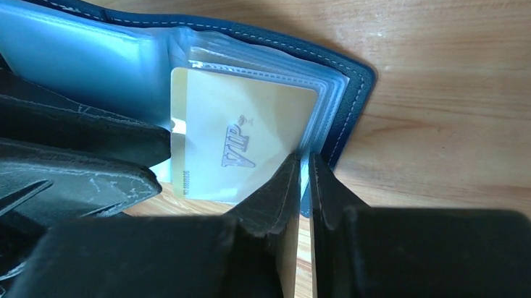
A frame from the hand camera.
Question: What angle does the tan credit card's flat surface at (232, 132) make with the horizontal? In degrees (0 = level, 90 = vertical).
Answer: 39 deg

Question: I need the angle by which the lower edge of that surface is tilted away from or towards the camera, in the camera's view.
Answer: 33 deg away

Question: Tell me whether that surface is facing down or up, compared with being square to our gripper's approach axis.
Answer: Up

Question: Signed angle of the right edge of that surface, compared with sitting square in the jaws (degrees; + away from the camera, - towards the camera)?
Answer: 7

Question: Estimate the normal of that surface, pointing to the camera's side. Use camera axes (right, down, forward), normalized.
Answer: x=0.02, y=0.59, z=-0.81

